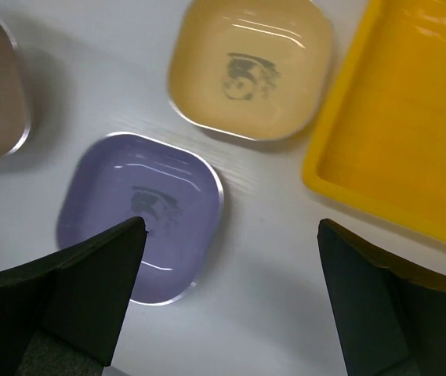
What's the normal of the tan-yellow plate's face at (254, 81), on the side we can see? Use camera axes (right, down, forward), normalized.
[-0.13, -0.07, -0.99]
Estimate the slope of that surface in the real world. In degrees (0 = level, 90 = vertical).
1 degree.
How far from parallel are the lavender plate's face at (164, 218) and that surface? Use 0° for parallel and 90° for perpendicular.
1 degree.
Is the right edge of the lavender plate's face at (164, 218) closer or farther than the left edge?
Closer.
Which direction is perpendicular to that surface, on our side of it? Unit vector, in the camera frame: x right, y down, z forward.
[-0.12, -0.06, -0.99]
